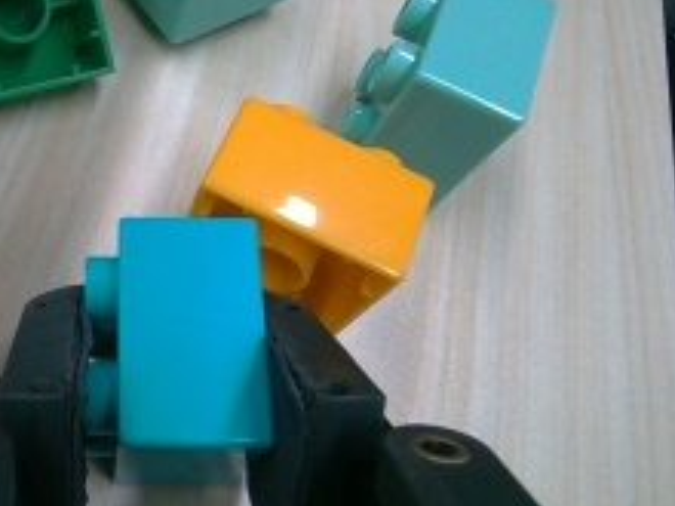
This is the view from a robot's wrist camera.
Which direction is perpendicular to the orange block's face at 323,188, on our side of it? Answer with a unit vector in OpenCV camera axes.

x=0.39, y=-0.44, z=-0.81

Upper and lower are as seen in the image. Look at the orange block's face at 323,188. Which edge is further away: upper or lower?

upper

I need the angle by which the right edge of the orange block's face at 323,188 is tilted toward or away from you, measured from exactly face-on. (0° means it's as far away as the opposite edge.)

25 degrees away

